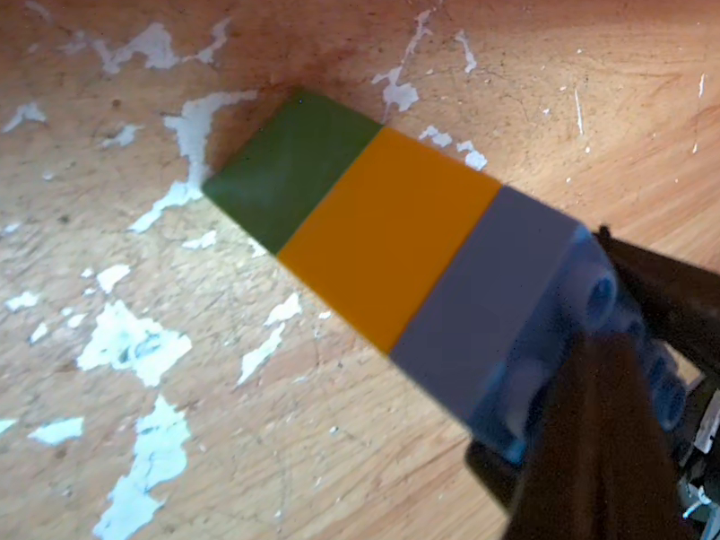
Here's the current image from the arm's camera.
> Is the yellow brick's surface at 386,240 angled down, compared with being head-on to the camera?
No.
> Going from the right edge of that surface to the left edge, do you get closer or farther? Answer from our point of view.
Farther.
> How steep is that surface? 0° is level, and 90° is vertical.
88°.
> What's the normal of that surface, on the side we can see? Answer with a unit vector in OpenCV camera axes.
(-0.61, -0.39, -0.69)
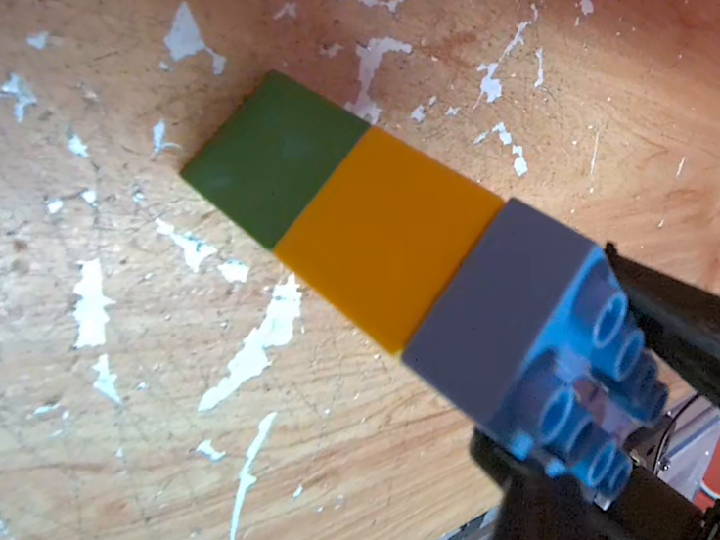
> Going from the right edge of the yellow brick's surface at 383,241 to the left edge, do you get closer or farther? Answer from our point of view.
Farther.
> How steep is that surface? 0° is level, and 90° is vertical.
82°.
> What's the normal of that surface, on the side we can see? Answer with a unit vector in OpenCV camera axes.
(-0.46, -0.28, -0.84)
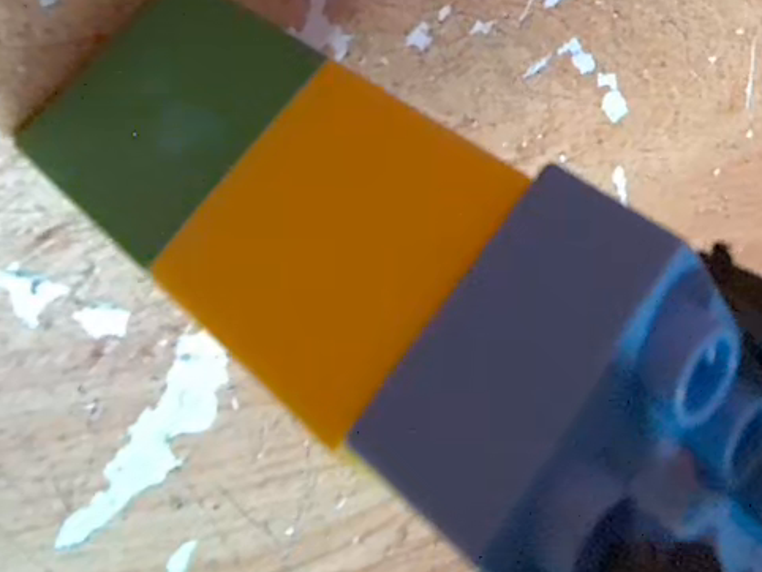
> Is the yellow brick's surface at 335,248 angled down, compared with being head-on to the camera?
No.
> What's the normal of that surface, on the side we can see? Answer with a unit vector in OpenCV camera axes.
(-0.49, -0.38, -0.79)
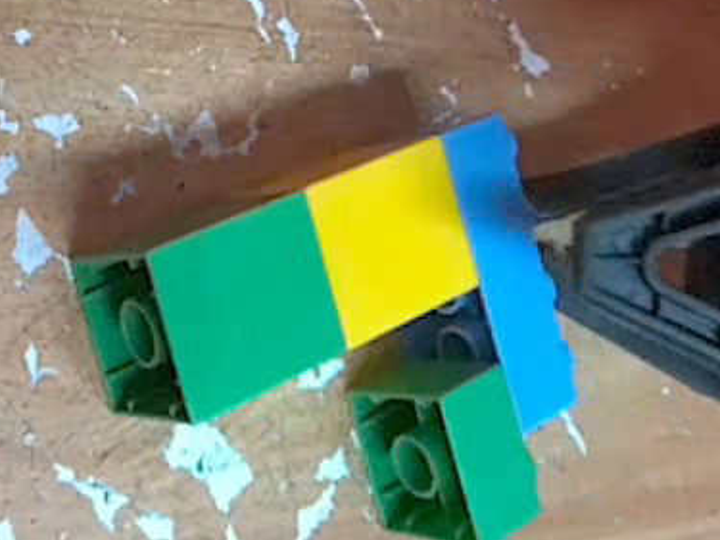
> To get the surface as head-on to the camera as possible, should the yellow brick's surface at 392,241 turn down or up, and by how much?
Turn it down by 1°.
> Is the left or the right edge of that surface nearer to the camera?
Left.
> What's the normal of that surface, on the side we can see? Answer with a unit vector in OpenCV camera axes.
(0.60, 0.00, -0.80)
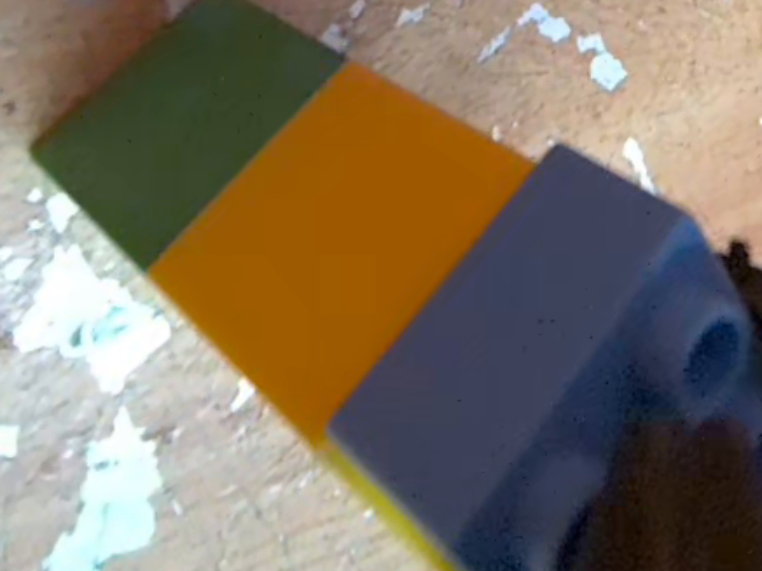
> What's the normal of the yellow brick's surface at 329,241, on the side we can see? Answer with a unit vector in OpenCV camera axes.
(-0.48, -0.48, -0.73)
